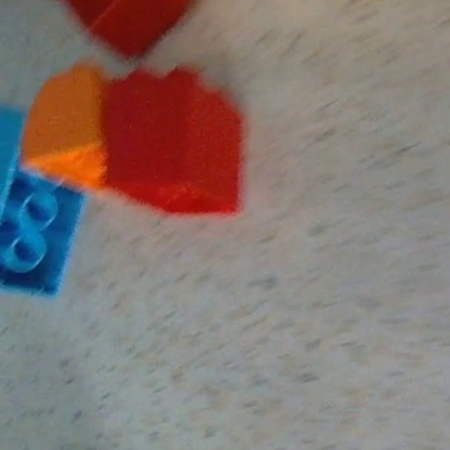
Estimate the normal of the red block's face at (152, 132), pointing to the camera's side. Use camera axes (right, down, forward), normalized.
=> x=-0.54, y=-0.24, z=-0.80
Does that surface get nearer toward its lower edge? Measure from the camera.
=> yes
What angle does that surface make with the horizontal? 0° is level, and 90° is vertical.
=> 1 degree
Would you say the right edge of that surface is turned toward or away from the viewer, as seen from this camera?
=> toward
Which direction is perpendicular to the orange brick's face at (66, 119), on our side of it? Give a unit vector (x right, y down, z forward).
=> x=-0.55, y=-0.23, z=-0.80
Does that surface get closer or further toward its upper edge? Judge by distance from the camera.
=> further
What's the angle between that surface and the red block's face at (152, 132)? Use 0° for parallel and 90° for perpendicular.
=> 1 degree
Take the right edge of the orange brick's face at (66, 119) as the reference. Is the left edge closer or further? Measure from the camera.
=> further
